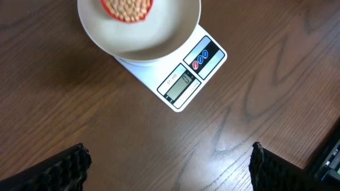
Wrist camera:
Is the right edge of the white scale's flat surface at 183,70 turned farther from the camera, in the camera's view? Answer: Yes.
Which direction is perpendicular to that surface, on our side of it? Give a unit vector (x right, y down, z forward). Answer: [0.16, 0.00, -0.99]
